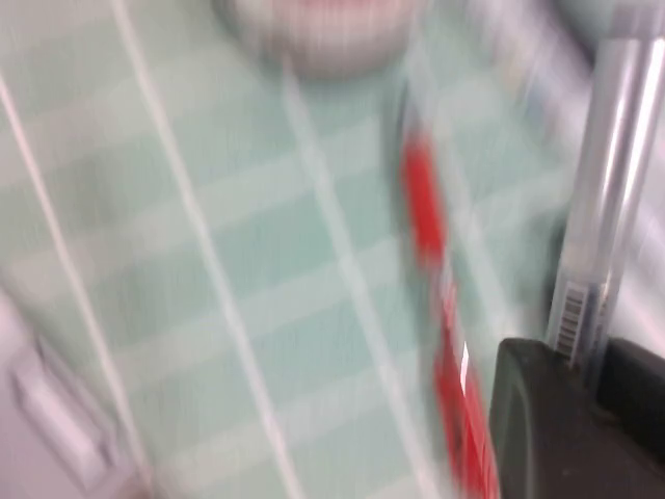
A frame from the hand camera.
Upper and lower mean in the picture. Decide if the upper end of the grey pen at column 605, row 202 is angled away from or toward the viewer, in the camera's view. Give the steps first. Ends: upper column 646, row 4; lower column 567, row 384
Axis, lower to upper (right, down, forward): [0.04, -0.93, -0.36]
Result: Toward the viewer.
